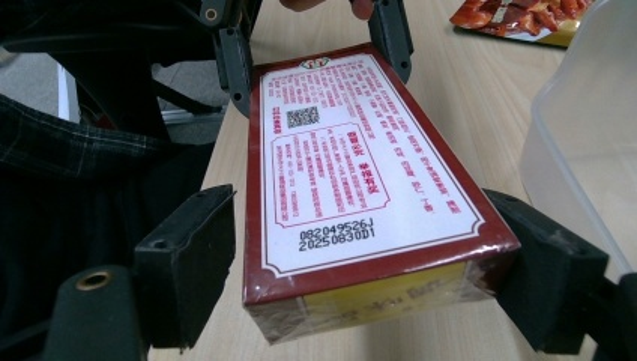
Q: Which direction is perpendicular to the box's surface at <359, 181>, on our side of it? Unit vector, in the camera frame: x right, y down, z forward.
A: x=-0.15, y=-0.71, z=-0.69
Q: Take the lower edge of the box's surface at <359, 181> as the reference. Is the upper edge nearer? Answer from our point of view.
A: no
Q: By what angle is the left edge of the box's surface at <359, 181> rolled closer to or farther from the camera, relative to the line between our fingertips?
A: 9° farther from the camera
